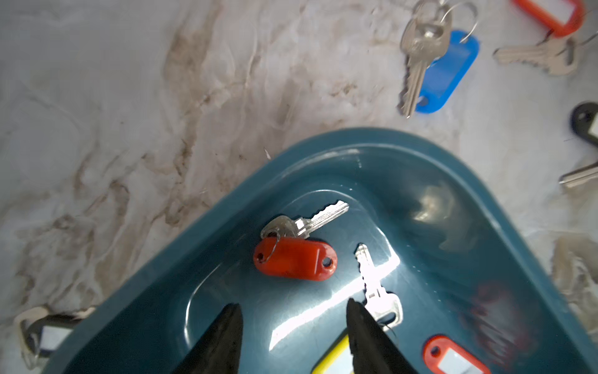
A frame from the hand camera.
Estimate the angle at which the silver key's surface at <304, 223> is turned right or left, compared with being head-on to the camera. 6° right
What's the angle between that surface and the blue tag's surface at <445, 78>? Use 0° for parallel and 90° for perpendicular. 9°
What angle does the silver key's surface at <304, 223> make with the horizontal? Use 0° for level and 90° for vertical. 1°
